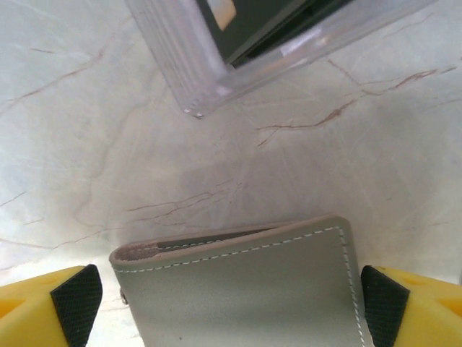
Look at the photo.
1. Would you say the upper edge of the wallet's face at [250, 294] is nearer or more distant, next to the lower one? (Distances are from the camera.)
Nearer.
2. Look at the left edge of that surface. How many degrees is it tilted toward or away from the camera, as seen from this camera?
3 degrees toward.
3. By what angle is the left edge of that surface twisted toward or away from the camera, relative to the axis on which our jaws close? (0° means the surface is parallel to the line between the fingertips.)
1 degree away.
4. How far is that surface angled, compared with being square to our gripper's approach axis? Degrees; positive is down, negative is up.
-13
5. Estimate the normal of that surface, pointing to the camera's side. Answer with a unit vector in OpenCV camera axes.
x=-0.01, y=0.23, z=-0.97
